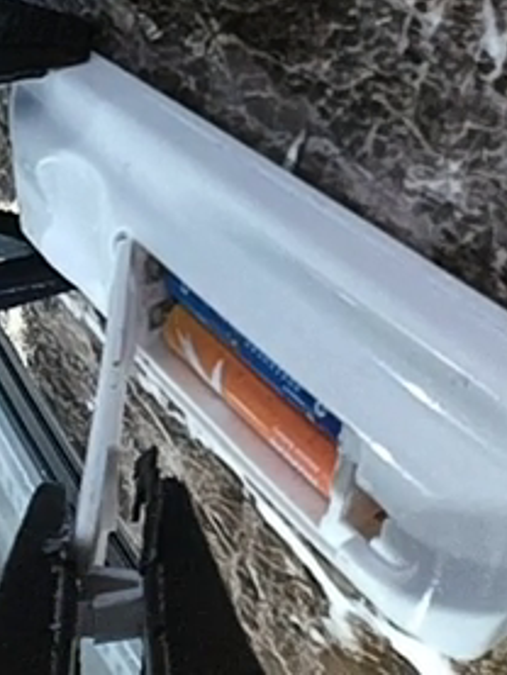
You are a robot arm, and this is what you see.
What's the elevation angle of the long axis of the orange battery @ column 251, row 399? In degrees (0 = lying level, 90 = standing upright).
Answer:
1 degree
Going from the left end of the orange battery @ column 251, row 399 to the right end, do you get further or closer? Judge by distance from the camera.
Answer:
closer
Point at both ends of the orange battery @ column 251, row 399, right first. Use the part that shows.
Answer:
column 340, row 480 and column 163, row 316
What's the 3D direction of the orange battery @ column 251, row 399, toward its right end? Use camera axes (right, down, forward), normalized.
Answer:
(0.62, 0.53, -0.59)
